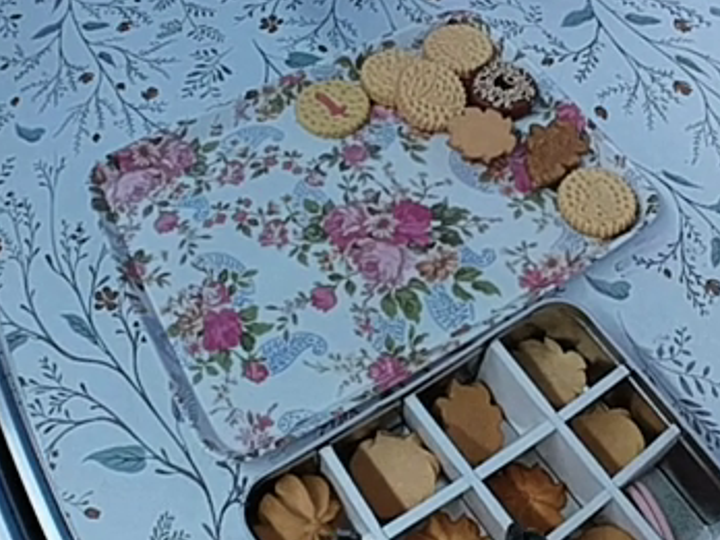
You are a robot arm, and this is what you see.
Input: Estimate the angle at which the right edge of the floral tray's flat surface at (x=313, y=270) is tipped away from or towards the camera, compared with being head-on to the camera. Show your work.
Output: Normal (right, down, forward): (-0.03, -0.49, -0.87)
Result: Towards the camera by 5 degrees.
